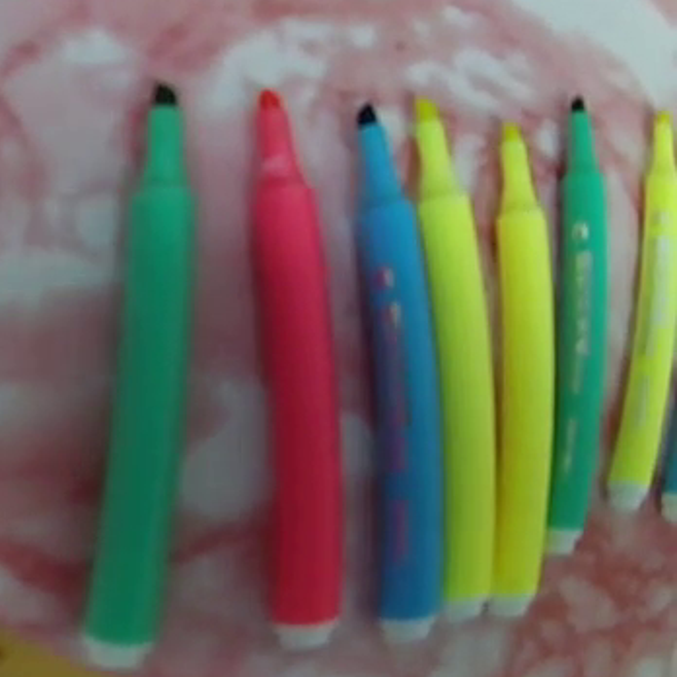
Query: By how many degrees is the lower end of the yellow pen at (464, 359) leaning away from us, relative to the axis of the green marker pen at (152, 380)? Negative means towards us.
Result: 4
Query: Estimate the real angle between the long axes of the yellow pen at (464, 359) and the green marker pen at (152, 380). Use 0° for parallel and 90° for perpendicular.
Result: 7 deg
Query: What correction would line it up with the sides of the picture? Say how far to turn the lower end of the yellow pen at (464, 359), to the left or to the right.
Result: turn it to the left by 5 deg
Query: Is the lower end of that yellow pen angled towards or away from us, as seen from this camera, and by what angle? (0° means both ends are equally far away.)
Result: towards us by 5 deg
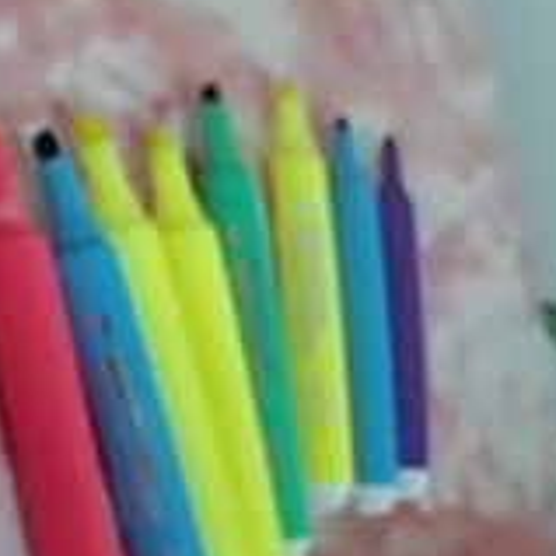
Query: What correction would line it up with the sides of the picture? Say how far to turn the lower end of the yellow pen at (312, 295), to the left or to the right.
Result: turn it to the left by 7 deg
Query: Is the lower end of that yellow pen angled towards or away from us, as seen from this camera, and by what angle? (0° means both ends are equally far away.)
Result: towards us by 17 deg
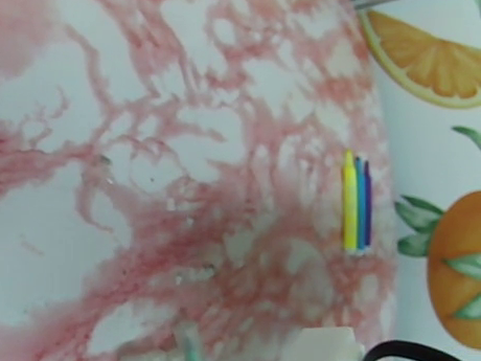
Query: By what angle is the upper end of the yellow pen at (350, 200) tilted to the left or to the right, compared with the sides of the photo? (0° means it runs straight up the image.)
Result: to the left by 1 deg
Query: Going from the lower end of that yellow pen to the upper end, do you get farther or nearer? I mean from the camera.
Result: farther
